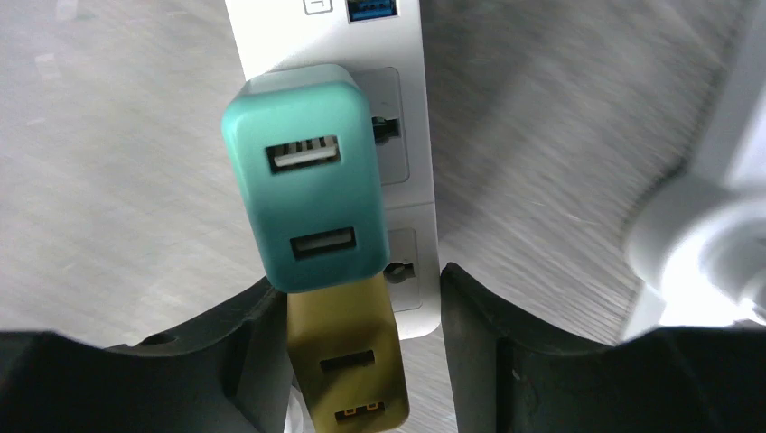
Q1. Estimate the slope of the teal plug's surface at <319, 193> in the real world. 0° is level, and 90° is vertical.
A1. 11 degrees.

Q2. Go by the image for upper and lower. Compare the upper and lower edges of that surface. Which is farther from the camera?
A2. The lower edge.

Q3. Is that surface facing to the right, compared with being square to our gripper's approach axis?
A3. Yes.

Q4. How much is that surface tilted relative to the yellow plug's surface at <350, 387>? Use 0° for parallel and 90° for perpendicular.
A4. 3 degrees.

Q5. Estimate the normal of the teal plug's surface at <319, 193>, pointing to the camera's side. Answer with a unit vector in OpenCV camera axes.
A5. x=0.21, y=0.41, z=-0.89

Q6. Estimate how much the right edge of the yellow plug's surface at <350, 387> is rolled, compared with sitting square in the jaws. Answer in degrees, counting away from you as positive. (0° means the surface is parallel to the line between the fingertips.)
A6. 11

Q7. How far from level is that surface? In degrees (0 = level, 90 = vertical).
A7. 12 degrees.

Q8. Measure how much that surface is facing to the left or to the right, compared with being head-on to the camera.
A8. 11 degrees to the right.

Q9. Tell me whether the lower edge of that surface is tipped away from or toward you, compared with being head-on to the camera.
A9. Away from me.

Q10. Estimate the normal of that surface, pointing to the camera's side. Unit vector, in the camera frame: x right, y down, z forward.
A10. x=0.20, y=0.36, z=-0.91

